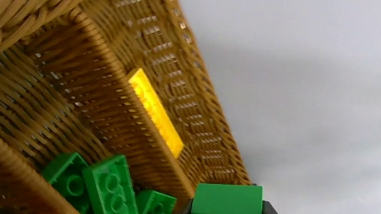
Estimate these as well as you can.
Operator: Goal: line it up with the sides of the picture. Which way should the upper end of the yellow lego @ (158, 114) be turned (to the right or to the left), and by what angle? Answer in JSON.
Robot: {"turn": "right", "degrees": 30}
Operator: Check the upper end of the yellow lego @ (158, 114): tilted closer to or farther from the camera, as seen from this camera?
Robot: Closer
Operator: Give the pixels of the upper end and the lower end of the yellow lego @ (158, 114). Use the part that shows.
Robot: (133, 71) and (181, 155)
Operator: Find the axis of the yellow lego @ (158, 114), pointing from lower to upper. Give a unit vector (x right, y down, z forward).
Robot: (-0.37, -0.80, -0.47)
